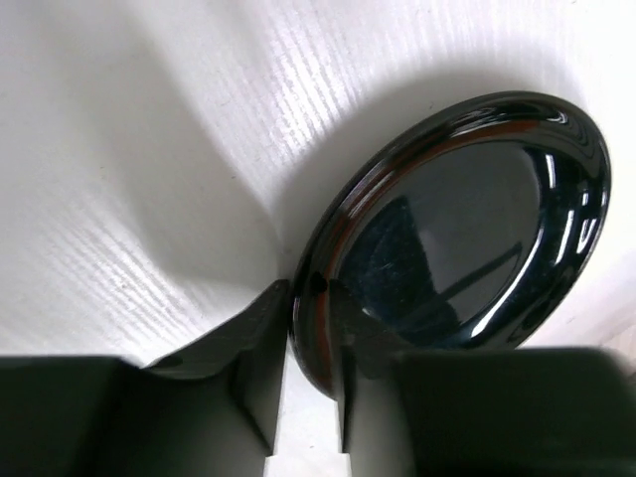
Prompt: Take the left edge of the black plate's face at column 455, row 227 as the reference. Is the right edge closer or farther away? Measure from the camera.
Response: farther away

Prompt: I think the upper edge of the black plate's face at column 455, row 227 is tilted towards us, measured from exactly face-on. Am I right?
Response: yes

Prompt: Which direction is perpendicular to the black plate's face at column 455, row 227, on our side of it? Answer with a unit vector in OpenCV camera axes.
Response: x=0.35, y=0.53, z=-0.77

